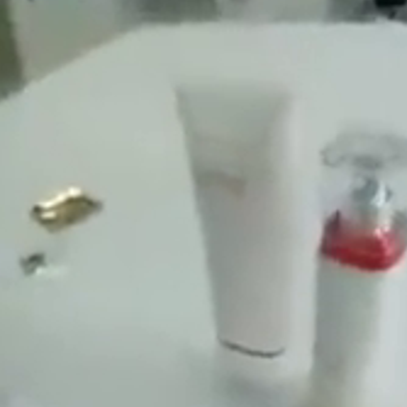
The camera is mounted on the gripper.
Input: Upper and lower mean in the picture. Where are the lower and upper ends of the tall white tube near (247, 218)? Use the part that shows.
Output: (255, 356) and (235, 80)
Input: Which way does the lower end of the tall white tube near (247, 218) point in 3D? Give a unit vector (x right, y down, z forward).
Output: [0.10, 0.88, 0.47]
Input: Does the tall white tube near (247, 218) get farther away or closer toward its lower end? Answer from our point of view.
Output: farther away
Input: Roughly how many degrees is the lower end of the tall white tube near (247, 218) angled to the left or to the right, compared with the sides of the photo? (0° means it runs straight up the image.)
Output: right by 4 deg
